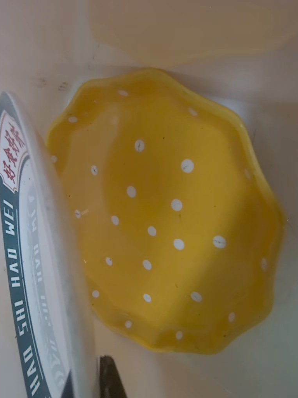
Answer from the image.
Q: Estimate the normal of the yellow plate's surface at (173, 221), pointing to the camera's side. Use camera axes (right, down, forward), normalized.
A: x=-0.46, y=0.23, z=-0.86
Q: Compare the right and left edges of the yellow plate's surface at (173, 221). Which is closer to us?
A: right
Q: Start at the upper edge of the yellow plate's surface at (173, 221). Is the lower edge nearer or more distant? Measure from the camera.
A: more distant
